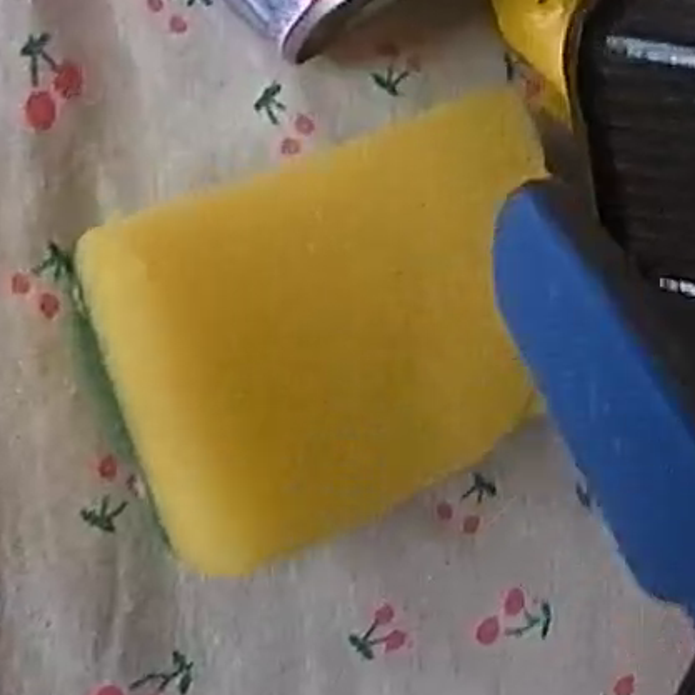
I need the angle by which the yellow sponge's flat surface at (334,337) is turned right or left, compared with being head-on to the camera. Right by 29 degrees.
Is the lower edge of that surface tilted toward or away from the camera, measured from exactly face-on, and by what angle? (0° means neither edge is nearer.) Toward by 3 degrees.
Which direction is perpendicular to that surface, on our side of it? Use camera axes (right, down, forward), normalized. (0.49, -0.04, -0.87)
